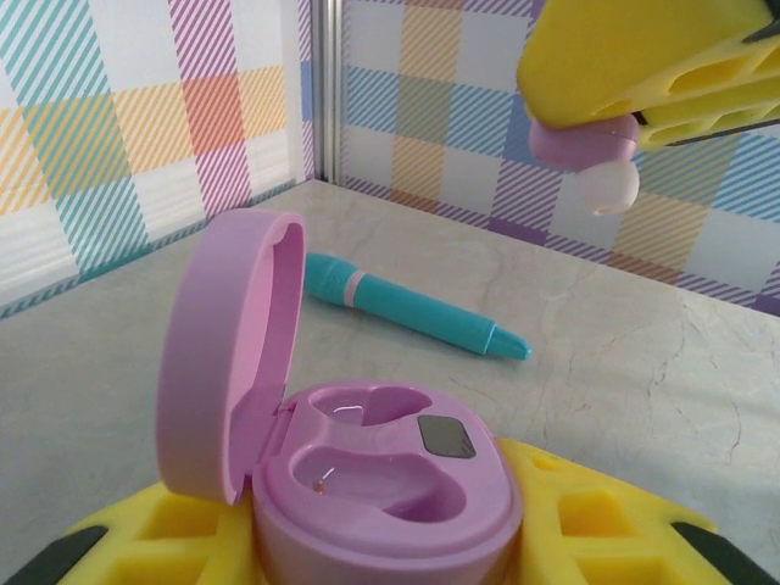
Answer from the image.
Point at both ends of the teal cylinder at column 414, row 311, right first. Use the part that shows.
column 530, row 354 and column 302, row 268
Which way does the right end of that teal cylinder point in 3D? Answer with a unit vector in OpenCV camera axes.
x=0.90, y=0.33, z=-0.28
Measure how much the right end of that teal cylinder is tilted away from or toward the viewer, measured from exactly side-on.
toward the viewer by 13 degrees
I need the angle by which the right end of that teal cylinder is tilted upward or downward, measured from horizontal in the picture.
downward by 21 degrees
